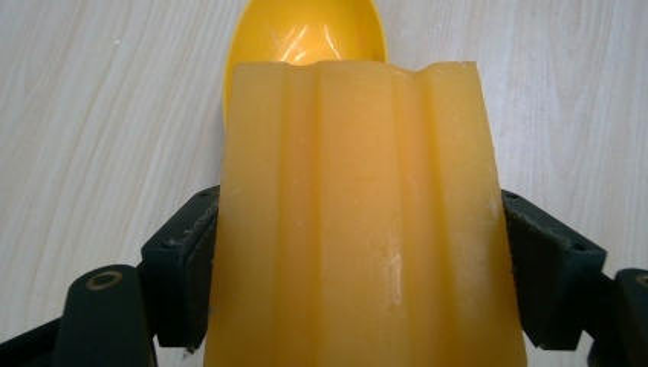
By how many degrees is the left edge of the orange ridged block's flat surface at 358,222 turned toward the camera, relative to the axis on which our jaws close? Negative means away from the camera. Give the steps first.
Normal (right, down, forward): x=-0.02, y=-0.23, z=-0.97
Line between the fingertips: x=1.00, y=0.00, z=0.00
Result: -1
